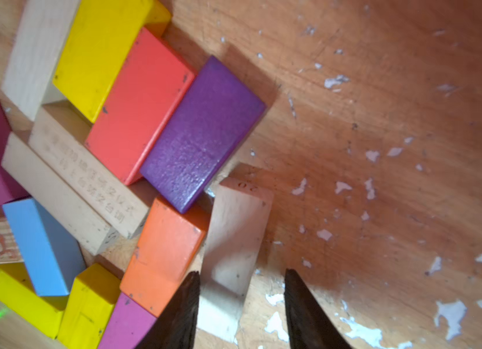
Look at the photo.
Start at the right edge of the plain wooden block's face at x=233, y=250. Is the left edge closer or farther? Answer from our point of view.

Farther

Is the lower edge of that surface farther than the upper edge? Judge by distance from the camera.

Yep

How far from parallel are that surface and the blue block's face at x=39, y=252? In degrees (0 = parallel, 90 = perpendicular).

2°

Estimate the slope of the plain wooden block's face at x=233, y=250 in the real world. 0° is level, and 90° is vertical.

2°

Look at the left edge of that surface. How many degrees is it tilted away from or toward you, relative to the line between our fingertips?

12° away from me

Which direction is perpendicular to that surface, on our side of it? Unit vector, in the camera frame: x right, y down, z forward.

x=-0.22, y=0.20, z=-0.95

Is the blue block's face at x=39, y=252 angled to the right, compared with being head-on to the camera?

Nope

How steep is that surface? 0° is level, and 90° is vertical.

4°

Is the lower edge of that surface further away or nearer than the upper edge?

Further away

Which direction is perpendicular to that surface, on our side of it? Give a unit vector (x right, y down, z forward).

x=-0.18, y=0.22, z=-0.96

